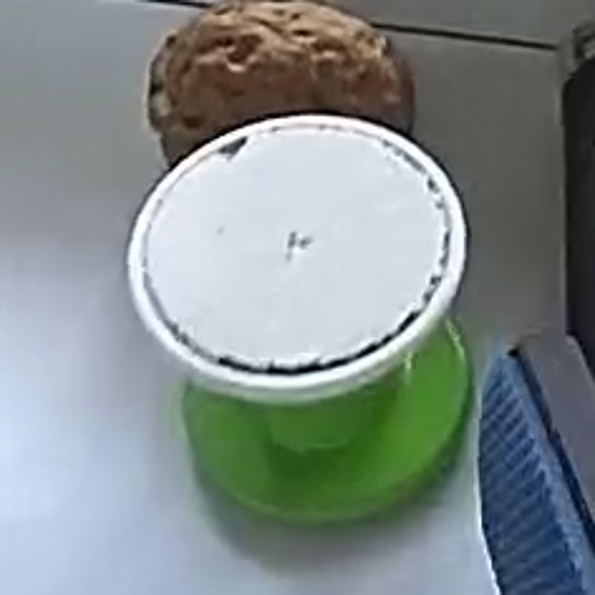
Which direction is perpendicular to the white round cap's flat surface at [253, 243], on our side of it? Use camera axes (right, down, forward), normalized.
(-0.14, -0.54, -0.83)
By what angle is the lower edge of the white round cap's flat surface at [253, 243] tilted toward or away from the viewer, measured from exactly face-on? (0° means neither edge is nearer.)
Toward the viewer by 36°
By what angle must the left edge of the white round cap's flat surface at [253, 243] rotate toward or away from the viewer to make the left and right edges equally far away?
Turn it toward the viewer by 11°
